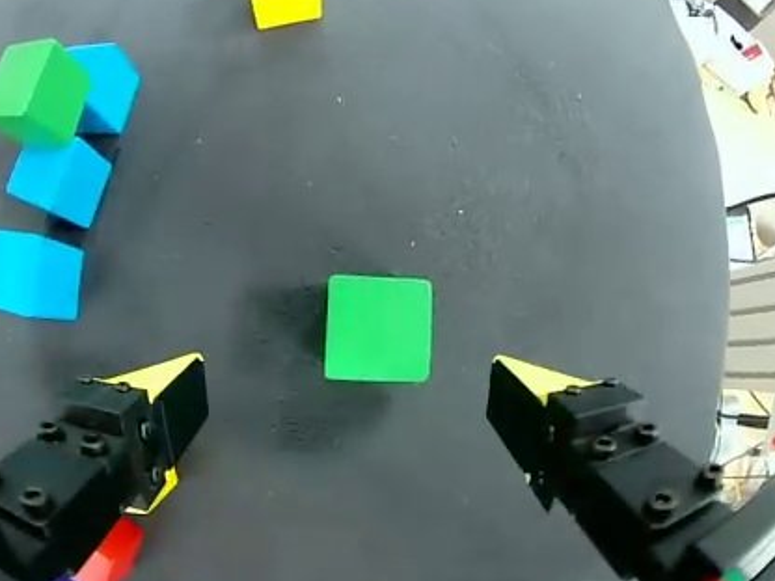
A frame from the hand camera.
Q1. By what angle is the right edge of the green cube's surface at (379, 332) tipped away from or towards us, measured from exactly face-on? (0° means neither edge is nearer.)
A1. away by 7 deg

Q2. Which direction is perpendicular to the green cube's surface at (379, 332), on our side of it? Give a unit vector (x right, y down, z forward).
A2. [0.14, -0.10, -0.99]

